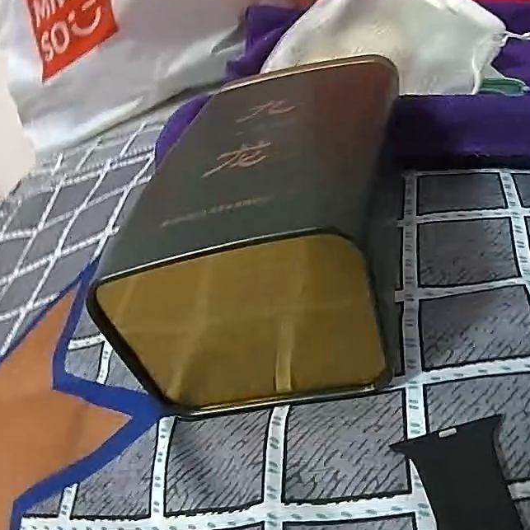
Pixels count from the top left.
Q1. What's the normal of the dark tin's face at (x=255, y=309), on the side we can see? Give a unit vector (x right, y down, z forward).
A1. x=-0.17, y=0.68, z=-0.72

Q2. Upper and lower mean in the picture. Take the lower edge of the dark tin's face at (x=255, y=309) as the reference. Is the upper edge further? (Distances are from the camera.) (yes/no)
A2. no

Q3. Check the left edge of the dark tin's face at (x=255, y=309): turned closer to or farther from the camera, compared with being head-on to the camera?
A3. farther

